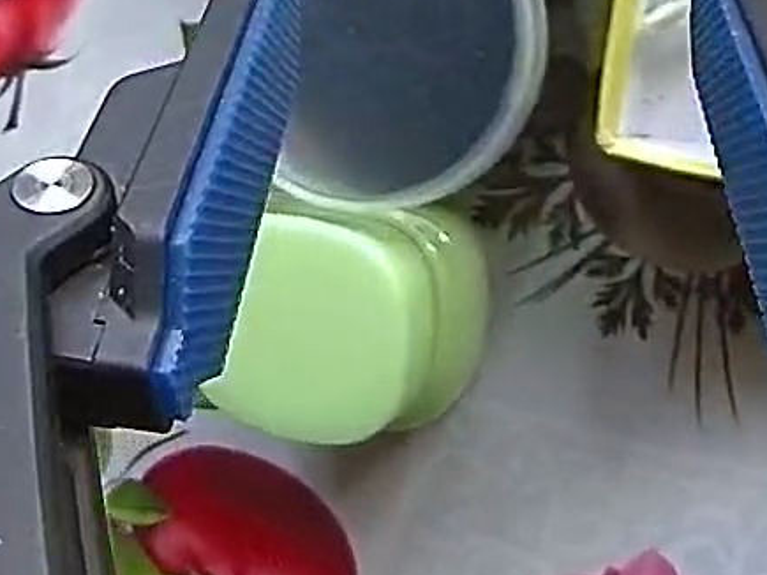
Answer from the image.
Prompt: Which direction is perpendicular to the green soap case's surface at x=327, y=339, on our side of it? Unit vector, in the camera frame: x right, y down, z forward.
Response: x=-0.34, y=0.15, z=-0.93

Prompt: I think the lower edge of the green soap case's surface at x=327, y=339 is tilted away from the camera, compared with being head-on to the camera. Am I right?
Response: Yes.

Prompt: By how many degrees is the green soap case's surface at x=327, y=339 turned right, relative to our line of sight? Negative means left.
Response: -23

